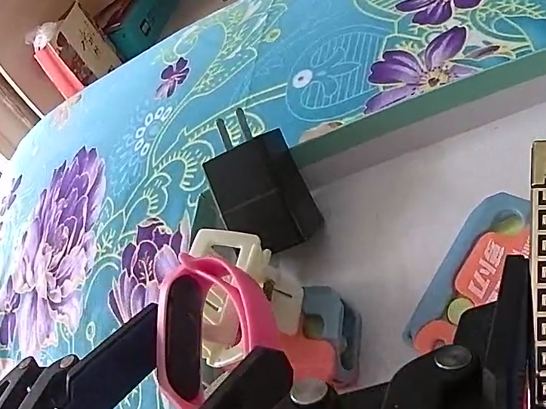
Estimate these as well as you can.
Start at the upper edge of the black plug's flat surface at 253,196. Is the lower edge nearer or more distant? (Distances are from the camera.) more distant
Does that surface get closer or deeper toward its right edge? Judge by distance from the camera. closer
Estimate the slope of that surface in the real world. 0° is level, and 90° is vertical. 43°
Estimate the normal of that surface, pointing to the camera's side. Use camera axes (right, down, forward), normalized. x=-0.43, y=0.22, z=-0.88
